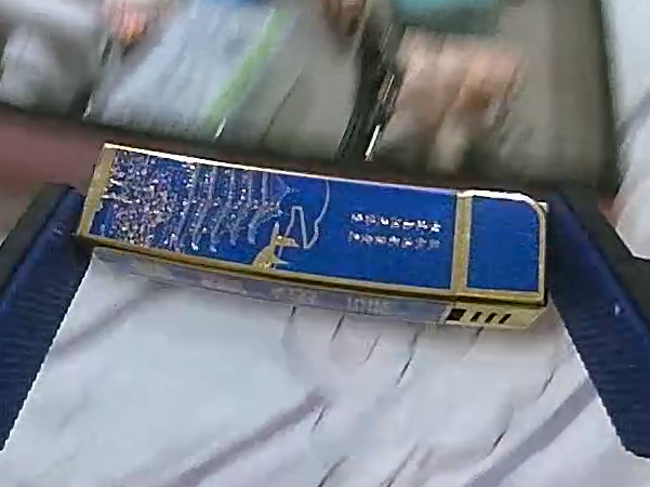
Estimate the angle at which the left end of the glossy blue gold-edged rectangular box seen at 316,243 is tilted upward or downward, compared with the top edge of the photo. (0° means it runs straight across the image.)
9° up
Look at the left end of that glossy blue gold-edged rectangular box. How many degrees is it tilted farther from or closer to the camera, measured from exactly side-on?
5° farther
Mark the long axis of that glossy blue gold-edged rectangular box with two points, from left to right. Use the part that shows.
84,198 and 550,269
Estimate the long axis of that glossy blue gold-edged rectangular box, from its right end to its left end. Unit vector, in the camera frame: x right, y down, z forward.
[-0.99, -0.15, 0.07]
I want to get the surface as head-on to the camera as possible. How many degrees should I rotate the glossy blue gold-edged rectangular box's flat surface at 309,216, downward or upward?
turn it 24° down
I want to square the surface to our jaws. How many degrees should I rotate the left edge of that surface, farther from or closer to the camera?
turn it 2° closer to the camera
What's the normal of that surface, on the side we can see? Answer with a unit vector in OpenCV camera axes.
[-0.02, -0.38, -0.93]
